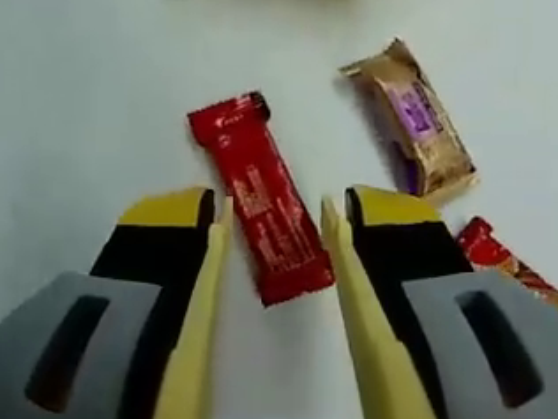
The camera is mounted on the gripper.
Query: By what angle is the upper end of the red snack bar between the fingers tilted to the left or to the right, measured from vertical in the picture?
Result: 23° left.
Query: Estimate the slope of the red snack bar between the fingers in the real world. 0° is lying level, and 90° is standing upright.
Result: 9°.
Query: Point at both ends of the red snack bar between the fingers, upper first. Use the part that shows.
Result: (225, 100) and (307, 295)
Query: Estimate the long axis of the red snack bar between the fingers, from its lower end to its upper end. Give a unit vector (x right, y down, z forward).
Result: [-0.38, -0.92, -0.03]
